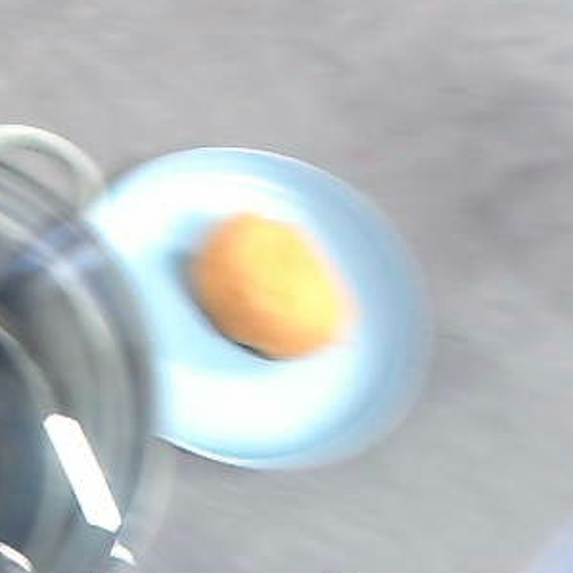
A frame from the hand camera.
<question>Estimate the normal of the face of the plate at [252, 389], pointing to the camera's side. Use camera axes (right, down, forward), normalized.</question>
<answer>(0.35, -0.46, -0.82)</answer>
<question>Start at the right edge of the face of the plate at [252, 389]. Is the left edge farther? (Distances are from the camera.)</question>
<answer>no</answer>
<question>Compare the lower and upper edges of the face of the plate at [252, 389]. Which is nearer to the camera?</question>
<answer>lower</answer>
